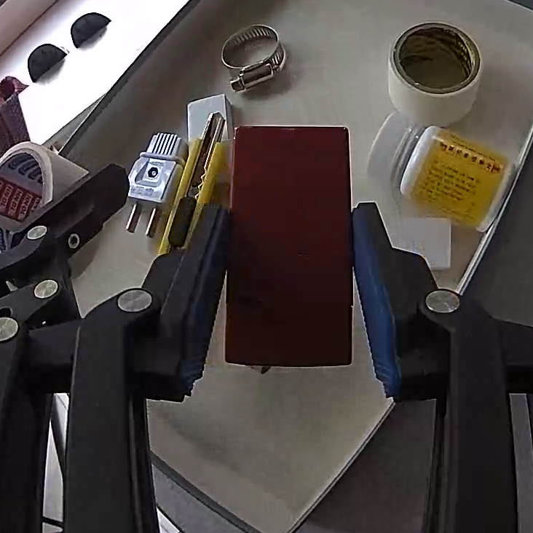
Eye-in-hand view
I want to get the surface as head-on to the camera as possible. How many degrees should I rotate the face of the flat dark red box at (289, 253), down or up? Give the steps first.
Normal (right, down, forward): x=-0.05, y=-0.08, z=-1.00
Result: turn it 6 degrees down
